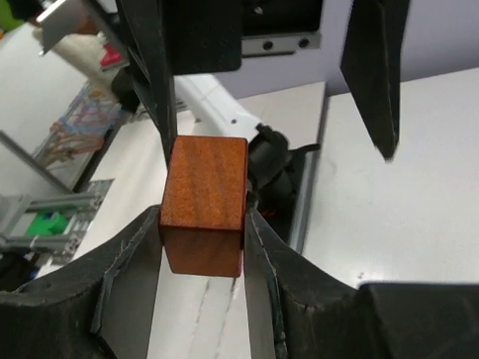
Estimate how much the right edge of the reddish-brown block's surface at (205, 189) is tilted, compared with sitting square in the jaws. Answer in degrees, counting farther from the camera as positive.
0
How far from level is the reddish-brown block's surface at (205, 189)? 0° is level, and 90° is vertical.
27 deg.
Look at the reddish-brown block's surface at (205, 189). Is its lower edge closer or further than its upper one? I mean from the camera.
Closer.
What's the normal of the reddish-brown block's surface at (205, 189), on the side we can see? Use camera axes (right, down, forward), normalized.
(0.03, -0.58, -0.81)
